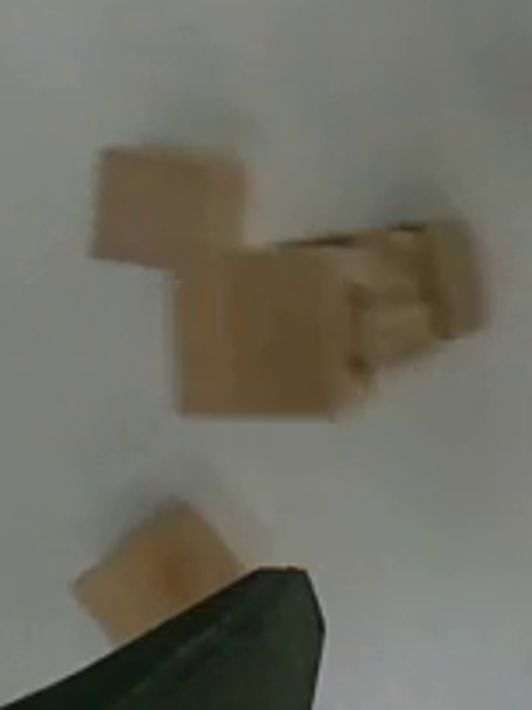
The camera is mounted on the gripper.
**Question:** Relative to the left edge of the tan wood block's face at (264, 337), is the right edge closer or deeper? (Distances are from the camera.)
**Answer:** Closer.

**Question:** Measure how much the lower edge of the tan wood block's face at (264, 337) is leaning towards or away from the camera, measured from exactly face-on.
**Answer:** 4° away.

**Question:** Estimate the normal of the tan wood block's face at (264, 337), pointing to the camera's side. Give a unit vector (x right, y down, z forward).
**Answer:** x=-0.33, y=0.07, z=-0.94

